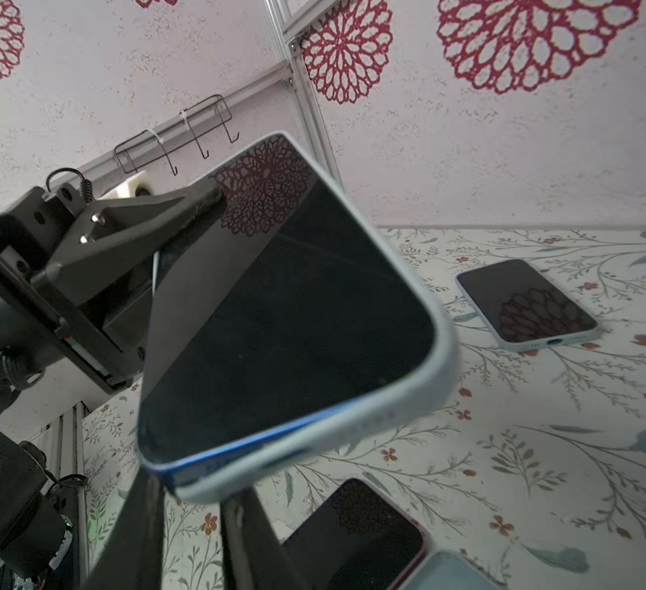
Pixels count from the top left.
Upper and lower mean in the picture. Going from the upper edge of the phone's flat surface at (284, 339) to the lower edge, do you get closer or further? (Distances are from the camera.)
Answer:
Closer
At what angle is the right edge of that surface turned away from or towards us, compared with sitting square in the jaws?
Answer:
33° towards
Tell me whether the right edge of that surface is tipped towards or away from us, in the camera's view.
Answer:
Towards
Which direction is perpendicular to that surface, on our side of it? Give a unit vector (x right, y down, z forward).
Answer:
[-0.32, -0.67, -0.67]
